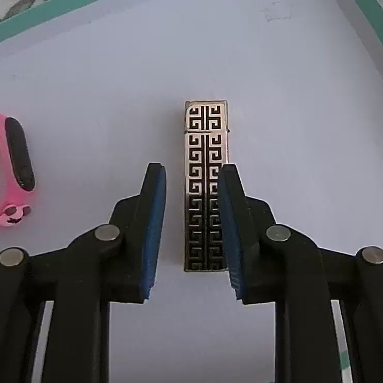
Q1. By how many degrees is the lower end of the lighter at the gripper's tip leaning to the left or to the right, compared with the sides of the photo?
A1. left by 2 deg

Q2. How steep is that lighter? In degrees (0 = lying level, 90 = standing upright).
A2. 1 deg

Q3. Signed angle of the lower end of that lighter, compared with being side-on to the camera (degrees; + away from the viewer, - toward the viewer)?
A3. -5

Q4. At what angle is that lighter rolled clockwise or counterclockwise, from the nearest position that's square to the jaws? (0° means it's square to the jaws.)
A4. CW by 3 deg

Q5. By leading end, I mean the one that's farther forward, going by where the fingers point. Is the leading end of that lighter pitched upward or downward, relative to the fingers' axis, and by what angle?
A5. up by 54 deg

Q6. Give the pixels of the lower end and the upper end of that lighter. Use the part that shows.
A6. (200, 272) and (206, 100)

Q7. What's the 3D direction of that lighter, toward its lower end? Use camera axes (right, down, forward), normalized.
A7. (-0.04, 1.00, -0.06)

